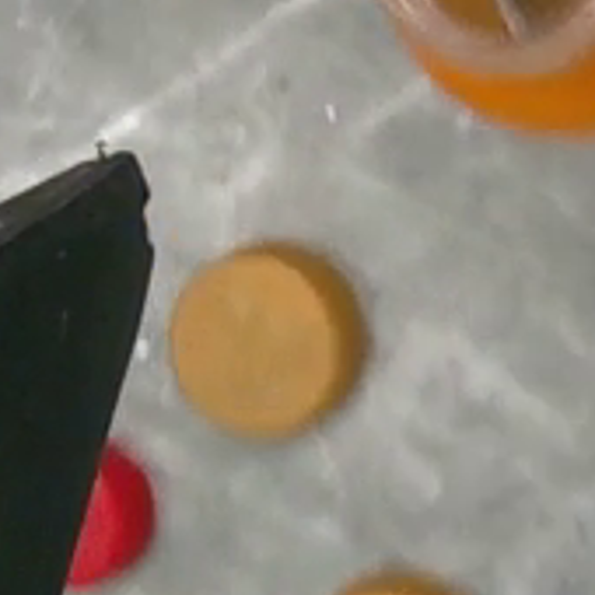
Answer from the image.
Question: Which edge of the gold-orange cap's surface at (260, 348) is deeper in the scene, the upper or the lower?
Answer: lower

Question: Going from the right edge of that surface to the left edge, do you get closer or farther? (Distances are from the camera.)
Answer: farther

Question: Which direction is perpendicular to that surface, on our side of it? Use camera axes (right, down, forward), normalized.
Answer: x=-0.38, y=0.15, z=-0.91

